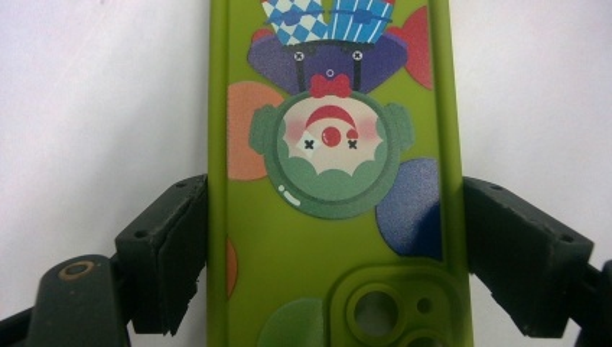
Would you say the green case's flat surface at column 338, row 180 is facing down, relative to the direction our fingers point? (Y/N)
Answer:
N
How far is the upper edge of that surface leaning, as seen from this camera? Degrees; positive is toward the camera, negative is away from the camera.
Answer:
-6
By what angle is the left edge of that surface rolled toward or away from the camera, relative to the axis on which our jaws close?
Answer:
0 degrees
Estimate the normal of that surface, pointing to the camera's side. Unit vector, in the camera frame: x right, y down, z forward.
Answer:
[0.01, -0.12, -0.99]
